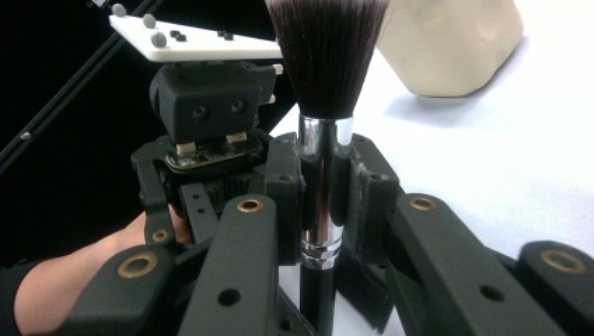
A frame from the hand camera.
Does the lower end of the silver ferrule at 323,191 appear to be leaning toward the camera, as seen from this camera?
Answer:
No
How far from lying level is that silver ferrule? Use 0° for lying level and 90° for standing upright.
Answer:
42°
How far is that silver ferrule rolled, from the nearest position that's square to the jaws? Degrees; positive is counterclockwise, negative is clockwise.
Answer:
-2
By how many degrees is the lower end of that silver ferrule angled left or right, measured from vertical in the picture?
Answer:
Left by 4°
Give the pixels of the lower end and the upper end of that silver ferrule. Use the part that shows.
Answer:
318,269 and 328,116
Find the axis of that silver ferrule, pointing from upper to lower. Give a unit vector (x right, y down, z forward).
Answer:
x=-0.04, y=0.97, z=0.23
